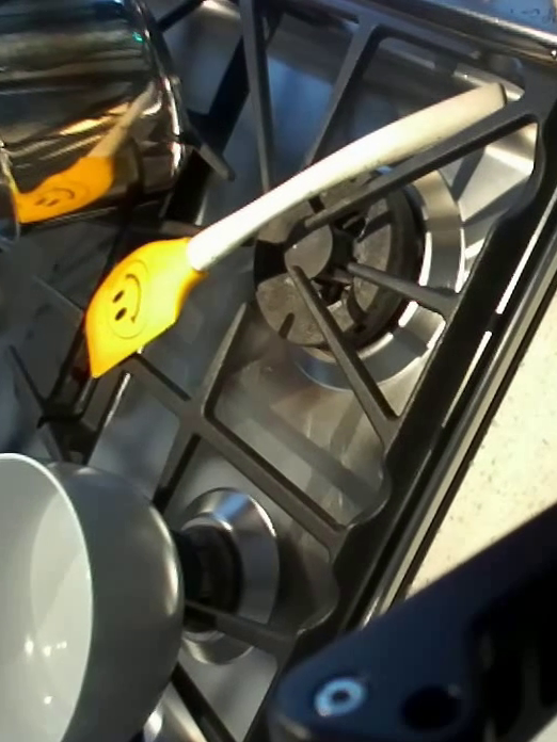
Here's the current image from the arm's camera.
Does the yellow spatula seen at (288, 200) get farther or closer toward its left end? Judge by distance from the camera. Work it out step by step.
Ends: left (57, 336); right (496, 78)
Axis, right to left (right, down, forward): (-0.69, 0.36, 0.63)
Result: Farther.
